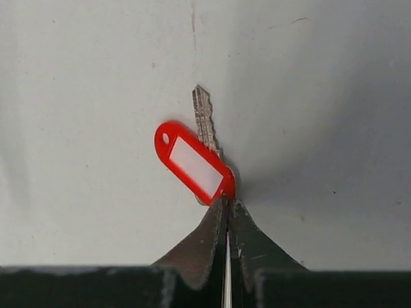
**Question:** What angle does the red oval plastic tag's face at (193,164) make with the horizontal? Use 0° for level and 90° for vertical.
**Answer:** 3 degrees

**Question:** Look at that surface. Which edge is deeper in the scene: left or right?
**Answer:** the left edge

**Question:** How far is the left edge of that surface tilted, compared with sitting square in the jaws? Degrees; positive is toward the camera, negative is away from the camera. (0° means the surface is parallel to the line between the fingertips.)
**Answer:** -32

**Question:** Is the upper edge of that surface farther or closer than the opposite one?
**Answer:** closer

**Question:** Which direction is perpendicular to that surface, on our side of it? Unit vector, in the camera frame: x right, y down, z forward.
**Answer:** [-0.60, 0.19, -0.78]

